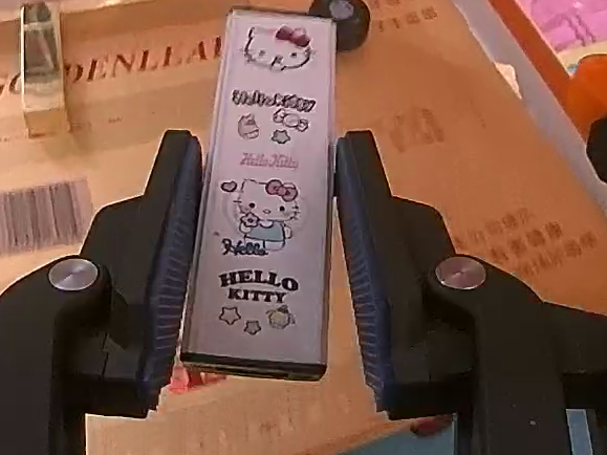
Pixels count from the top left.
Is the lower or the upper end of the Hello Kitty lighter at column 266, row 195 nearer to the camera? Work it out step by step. Ends: upper column 277, row 12; lower column 254, row 377
Axis, lower to upper (right, down, forward): [0.03, -0.96, 0.28]
Result: Lower.
